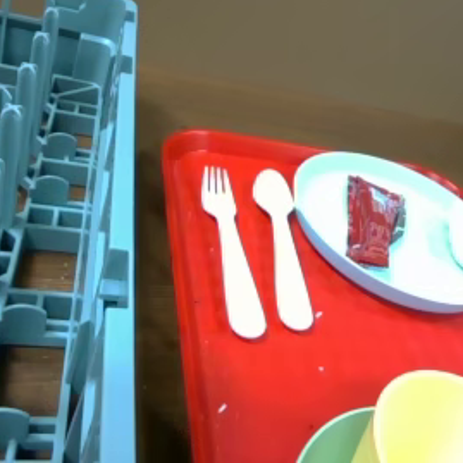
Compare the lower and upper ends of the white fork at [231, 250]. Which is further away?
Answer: The upper end.
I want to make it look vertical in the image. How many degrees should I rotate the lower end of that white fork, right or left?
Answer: Turn it 14 degrees left.
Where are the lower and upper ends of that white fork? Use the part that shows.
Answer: [252, 339] and [211, 166]
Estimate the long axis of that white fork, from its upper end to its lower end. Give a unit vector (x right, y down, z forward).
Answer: [0.17, 0.67, -0.73]
